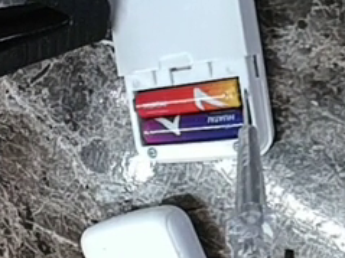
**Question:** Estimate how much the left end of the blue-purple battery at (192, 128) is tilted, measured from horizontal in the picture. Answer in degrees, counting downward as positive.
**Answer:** 6

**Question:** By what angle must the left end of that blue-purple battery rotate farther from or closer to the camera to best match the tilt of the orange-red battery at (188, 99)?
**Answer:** 0°.

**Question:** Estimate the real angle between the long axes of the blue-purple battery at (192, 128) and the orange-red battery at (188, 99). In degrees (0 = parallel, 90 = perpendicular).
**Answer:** 1°.

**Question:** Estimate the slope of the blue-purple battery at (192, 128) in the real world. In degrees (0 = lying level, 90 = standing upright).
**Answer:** 2°.

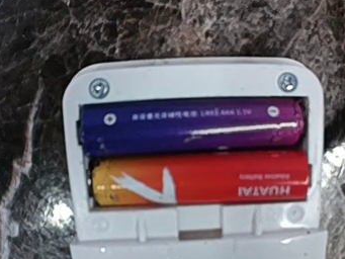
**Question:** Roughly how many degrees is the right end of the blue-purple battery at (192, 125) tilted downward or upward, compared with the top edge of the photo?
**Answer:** Up by 4°.

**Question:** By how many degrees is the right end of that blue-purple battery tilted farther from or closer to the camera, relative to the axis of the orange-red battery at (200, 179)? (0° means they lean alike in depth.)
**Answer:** Farther by 2°.

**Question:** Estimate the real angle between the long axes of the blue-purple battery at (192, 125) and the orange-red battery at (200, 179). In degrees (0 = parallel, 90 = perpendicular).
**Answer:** 3°.

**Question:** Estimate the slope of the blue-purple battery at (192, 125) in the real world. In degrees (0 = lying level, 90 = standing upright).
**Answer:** 2°.

